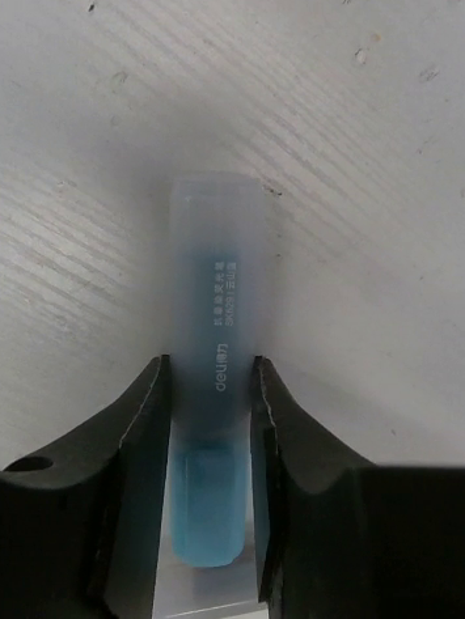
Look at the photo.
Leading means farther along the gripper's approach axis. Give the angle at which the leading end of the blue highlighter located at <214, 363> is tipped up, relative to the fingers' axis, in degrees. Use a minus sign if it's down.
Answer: 54
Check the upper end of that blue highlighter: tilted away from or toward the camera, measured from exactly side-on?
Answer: Toward.
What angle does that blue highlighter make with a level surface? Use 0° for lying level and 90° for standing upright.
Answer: 5 deg.
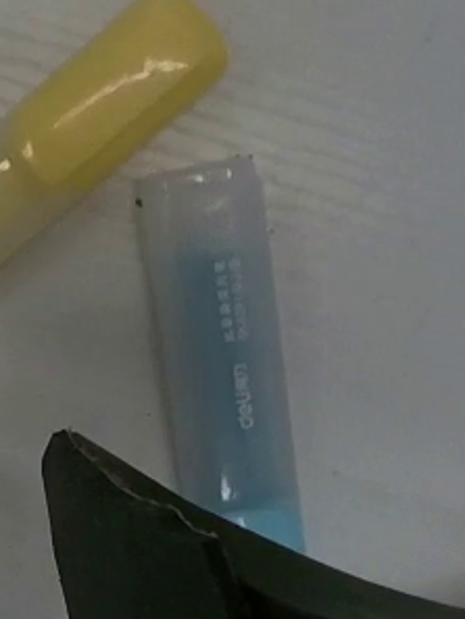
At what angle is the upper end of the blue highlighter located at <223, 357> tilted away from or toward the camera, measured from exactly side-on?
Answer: 8 deg toward.
